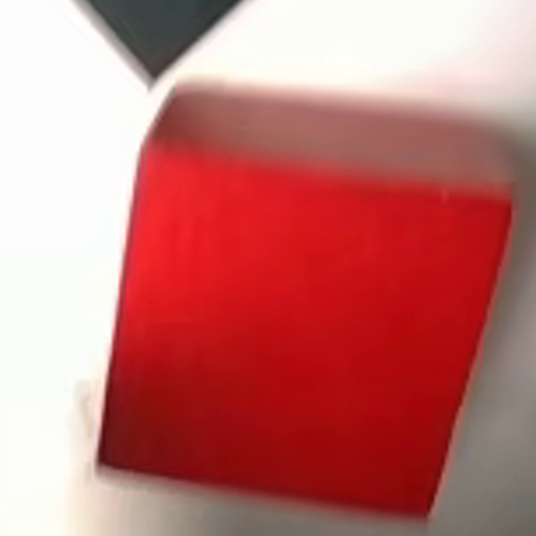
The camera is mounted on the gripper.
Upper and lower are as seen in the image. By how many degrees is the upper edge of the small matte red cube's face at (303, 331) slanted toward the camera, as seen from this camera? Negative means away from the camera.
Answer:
20
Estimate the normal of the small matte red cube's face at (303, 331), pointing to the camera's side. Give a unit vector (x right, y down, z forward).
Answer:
[-0.01, 0.31, -0.95]
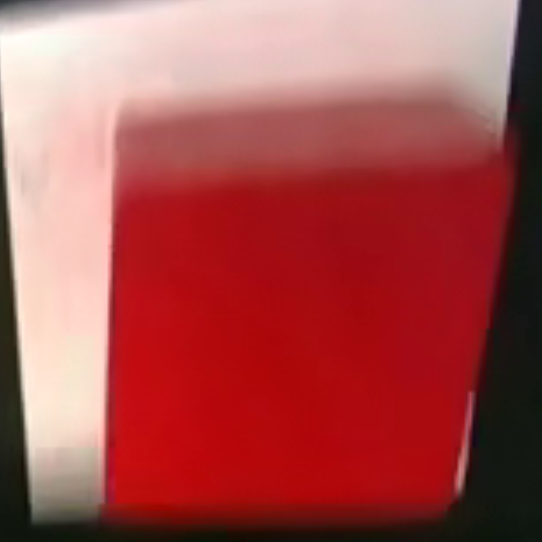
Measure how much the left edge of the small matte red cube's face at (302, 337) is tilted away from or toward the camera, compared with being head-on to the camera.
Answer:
7° toward.
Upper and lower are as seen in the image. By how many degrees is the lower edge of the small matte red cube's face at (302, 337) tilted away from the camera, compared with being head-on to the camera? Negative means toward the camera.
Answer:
22
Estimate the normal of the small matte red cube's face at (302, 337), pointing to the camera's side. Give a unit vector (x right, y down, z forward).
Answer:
[0.10, 0.33, -0.94]
